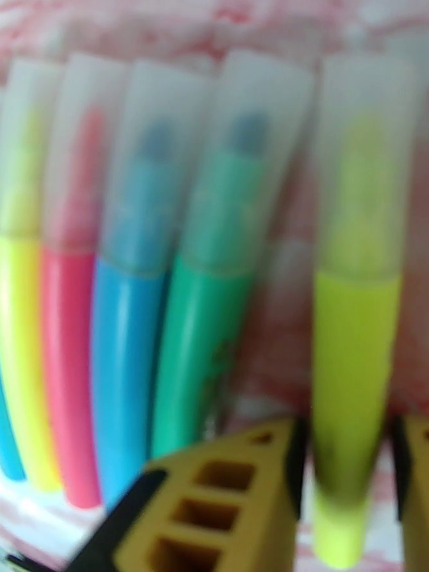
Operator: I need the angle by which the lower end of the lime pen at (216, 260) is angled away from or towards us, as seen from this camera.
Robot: 17° away
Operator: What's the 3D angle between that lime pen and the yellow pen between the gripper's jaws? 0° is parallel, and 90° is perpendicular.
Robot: 14°
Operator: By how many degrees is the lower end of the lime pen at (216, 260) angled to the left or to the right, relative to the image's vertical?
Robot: 14° left
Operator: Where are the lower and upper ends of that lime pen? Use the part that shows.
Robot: (177, 462) and (278, 58)
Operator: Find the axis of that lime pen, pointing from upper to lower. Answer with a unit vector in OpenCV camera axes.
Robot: [-0.24, 0.93, 0.29]
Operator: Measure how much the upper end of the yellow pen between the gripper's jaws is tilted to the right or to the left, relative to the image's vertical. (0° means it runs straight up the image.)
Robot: 5° right
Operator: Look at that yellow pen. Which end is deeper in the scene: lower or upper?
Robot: Lower
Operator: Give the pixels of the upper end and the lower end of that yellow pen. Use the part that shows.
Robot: (374, 53) and (332, 567)
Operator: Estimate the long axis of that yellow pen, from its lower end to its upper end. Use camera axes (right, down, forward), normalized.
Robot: [0.00, -0.95, -0.30]
